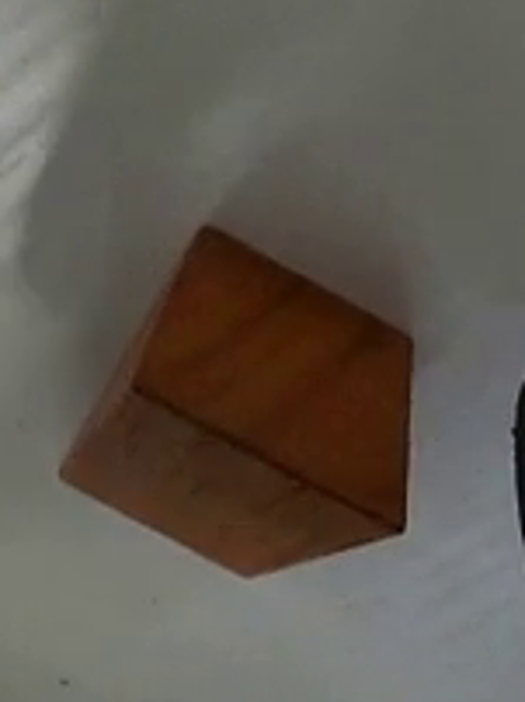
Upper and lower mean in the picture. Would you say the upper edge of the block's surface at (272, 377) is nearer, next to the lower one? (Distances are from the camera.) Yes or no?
no
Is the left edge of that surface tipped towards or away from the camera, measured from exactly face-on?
towards
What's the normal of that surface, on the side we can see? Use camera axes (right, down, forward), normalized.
(0.33, -0.53, -0.78)
